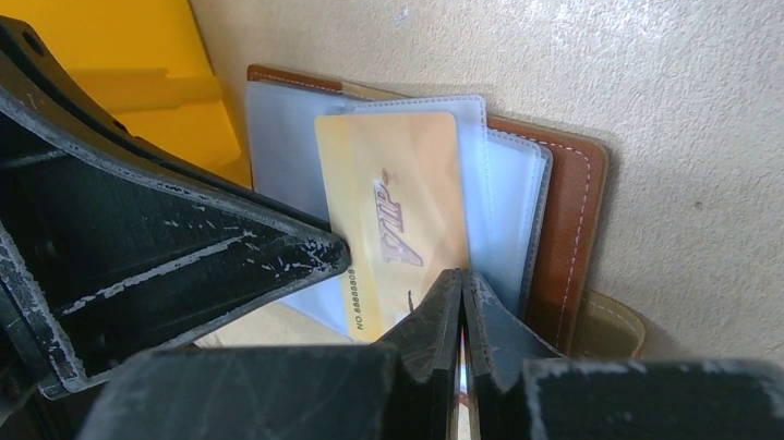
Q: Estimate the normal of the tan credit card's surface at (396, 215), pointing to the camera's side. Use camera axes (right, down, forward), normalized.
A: (-0.62, 0.30, -0.73)
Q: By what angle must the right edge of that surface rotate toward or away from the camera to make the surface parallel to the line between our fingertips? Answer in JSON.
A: {"turn": "away", "degrees": 30}
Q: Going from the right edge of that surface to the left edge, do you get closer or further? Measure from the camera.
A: further
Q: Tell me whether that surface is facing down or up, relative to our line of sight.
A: down
